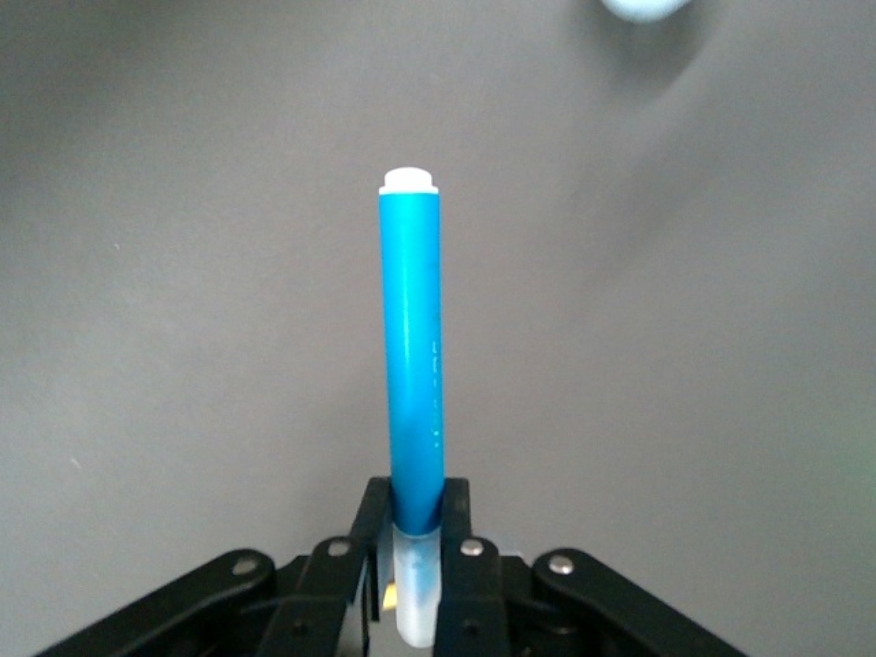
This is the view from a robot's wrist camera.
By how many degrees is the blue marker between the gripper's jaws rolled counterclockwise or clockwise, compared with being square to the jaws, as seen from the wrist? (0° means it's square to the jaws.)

0 degrees

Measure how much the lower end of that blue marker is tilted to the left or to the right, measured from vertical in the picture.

2 degrees right

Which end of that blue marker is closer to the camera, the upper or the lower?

upper

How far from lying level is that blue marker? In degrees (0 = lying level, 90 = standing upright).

3 degrees

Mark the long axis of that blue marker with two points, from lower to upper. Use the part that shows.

(x=421, y=646) and (x=406, y=167)

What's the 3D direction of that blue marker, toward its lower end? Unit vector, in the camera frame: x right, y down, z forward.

x=0.02, y=0.98, z=0.19

